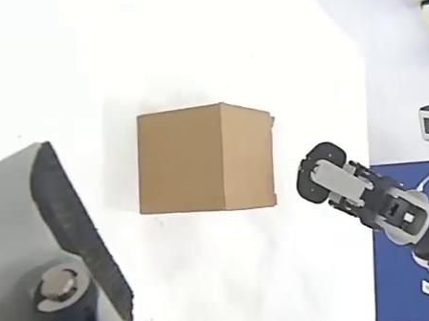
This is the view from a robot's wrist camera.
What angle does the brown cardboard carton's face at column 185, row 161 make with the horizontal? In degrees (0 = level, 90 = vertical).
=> 90°.
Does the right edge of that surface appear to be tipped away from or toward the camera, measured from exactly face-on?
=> Toward the camera.
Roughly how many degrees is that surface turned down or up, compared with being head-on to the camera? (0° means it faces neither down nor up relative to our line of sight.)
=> 1° down.
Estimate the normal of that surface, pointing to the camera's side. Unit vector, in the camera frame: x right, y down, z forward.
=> x=-0.57, y=0.01, z=-0.82
